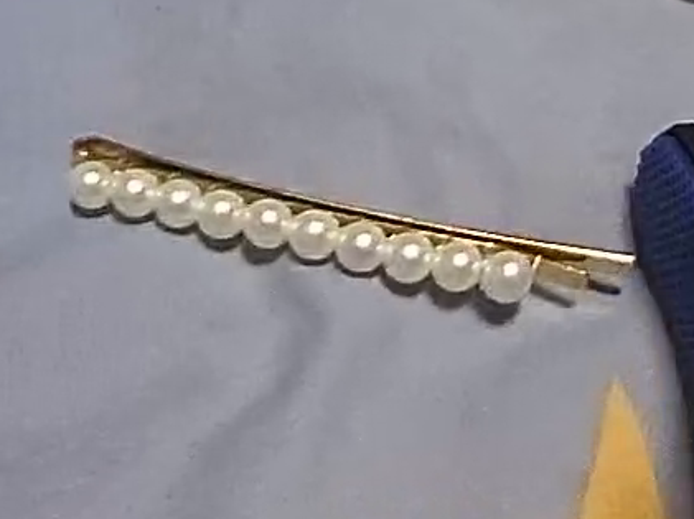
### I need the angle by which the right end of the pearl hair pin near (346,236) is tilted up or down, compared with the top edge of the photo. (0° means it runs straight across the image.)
Down by 12°

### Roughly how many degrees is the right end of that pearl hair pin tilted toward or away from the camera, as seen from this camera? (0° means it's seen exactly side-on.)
Toward by 2°

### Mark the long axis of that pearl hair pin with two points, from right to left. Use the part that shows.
(629,286) and (66,168)

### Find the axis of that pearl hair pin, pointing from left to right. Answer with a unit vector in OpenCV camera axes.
x=0.98, y=0.22, z=-0.03

